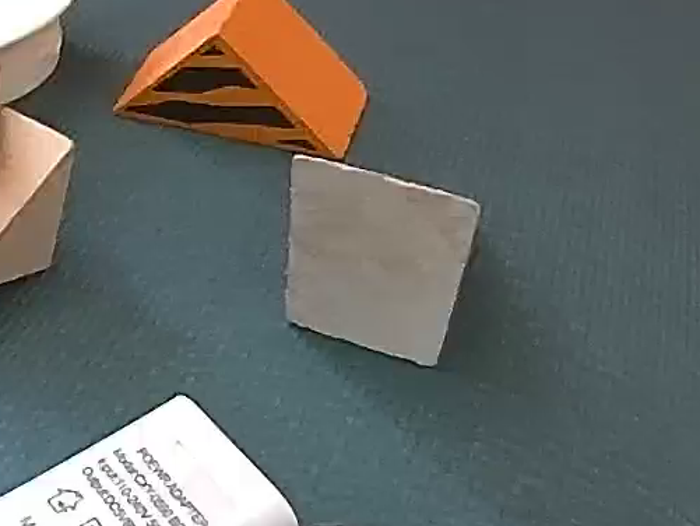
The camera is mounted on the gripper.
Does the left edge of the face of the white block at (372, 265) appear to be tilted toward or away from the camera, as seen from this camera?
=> Away from the camera
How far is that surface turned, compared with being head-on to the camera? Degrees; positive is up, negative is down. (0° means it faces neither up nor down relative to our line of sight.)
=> -41
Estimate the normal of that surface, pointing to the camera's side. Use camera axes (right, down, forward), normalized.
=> (-0.28, 0.64, -0.72)
